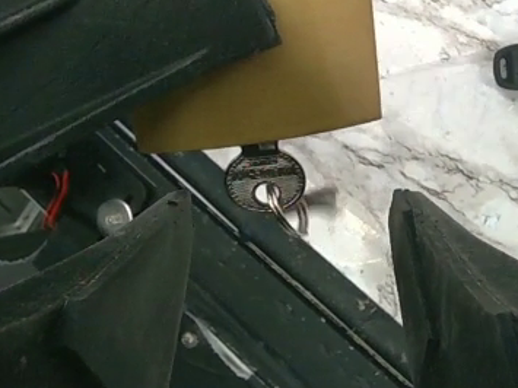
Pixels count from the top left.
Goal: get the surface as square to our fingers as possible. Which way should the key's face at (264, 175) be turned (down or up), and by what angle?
Turn it 26° down.
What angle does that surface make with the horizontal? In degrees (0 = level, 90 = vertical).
31°.
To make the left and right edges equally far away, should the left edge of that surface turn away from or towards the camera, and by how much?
Turn it 3° towards the camera.
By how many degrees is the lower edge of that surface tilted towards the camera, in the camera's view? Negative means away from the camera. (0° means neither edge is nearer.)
-28
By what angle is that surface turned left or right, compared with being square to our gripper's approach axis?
3° right.
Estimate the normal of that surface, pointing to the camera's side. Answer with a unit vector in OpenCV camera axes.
[-0.05, 0.49, -0.87]
